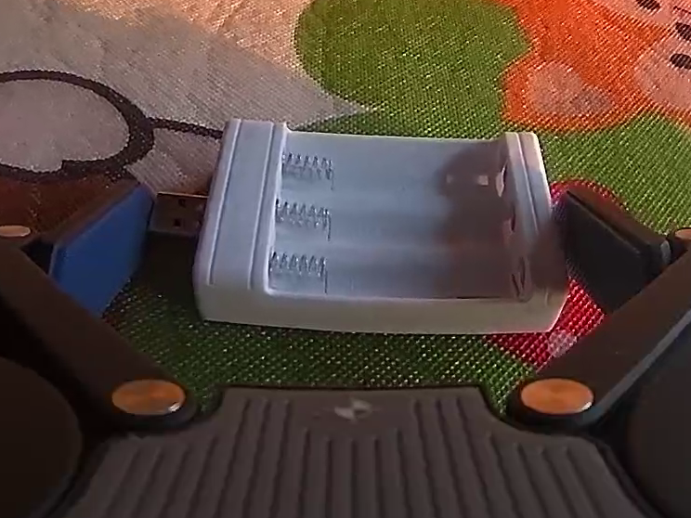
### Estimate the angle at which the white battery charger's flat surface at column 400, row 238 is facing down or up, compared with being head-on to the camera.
32 deg up.

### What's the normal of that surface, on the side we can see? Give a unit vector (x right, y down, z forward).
x=0.03, y=-0.49, z=-0.87

